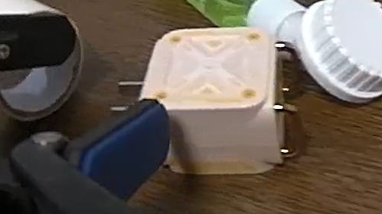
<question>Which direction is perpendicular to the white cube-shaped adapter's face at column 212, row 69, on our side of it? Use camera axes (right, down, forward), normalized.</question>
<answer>[-0.19, -0.68, -0.70]</answer>
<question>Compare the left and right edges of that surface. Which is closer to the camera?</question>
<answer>The right edge</answer>
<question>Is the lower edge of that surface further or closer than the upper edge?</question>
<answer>Closer</answer>
